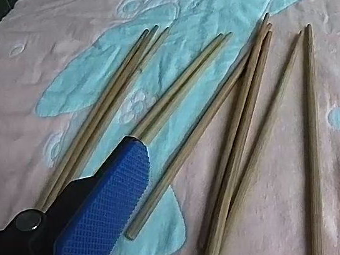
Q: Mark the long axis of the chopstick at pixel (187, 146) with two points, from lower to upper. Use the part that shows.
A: (128, 238) and (248, 54)
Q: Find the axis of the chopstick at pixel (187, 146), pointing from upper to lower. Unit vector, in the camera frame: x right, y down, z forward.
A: x=-0.54, y=0.74, z=-0.40
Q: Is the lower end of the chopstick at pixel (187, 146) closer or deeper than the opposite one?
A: Closer
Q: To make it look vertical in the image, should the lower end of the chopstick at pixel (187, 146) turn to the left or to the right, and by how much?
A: Turn it right by 33°
